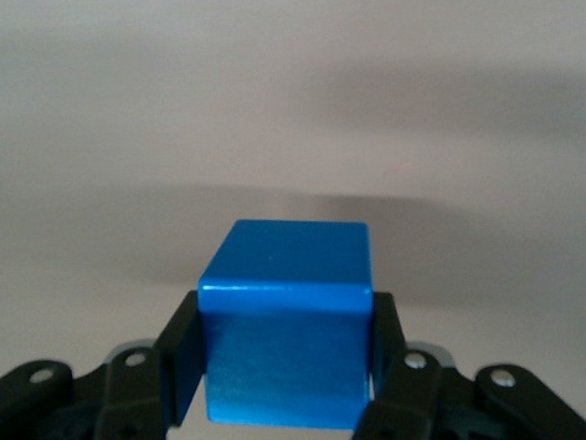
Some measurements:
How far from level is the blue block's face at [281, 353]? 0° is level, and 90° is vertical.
4°.
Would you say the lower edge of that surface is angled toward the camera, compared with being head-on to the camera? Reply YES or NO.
NO
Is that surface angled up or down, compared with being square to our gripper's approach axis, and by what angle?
4° down.
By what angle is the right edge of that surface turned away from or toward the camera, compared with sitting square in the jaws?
3° toward the camera.
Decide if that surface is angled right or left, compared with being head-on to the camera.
Left.
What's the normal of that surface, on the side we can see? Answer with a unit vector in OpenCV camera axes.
[-0.11, 0.33, -0.94]
